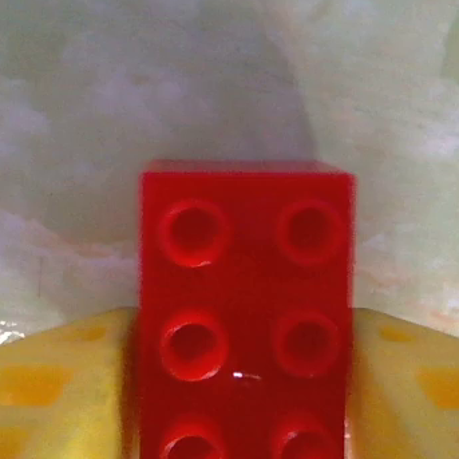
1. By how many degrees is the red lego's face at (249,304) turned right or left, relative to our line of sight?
Right by 6°.
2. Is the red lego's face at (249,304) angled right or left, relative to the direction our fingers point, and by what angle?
Right by 6°.
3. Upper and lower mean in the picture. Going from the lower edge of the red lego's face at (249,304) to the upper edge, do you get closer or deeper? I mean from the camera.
Closer.
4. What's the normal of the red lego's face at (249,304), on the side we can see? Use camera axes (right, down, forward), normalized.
[0.07, 0.24, -0.97]
